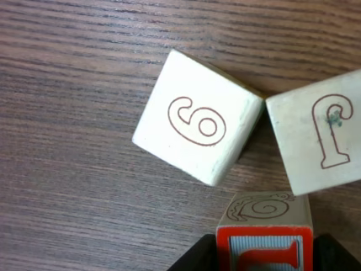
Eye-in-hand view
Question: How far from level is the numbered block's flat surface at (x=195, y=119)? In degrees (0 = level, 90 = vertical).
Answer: 0 degrees

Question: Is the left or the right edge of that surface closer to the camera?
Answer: Right

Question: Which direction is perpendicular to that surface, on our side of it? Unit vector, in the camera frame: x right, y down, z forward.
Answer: x=-0.39, y=0.14, z=-0.91

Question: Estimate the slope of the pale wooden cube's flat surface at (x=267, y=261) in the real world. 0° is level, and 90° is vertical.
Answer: 3 degrees

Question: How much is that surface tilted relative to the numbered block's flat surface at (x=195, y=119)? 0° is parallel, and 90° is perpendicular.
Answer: 2 degrees

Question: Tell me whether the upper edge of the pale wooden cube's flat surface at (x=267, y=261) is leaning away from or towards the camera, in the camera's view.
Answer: Towards

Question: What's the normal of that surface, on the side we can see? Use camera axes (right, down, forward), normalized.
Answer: x=-0.40, y=0.10, z=-0.91

